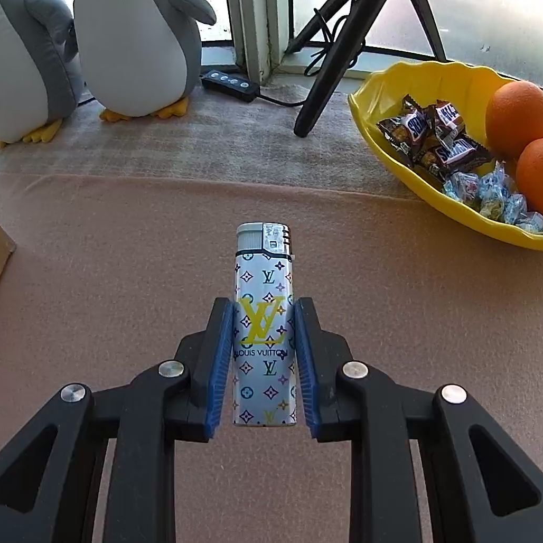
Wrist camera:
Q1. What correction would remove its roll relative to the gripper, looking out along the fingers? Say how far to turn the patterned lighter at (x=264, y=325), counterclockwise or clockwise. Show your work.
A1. Ends: upper (x=265, y=223); lower (x=262, y=426)
Axis, lower to upper (right, down, forward): (0.01, -0.97, 0.26)
Fingers: (-0.03, -0.39, 0.92)
Result: turn it counterclockwise by 1 degree

